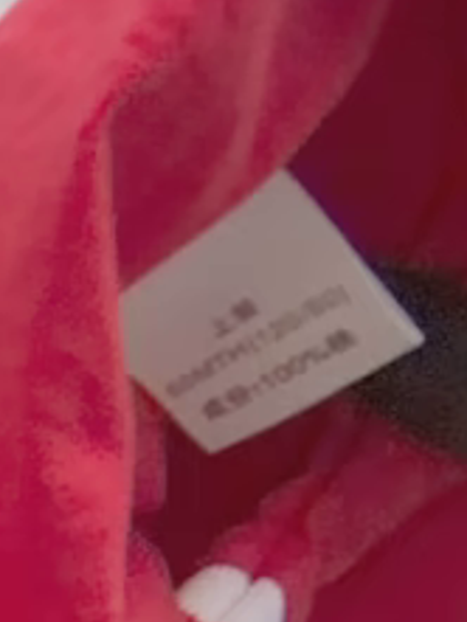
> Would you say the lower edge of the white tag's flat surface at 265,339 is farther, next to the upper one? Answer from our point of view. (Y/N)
Y
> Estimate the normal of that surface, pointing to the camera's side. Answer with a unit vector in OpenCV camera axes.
x=-0.07, y=0.64, z=-0.76
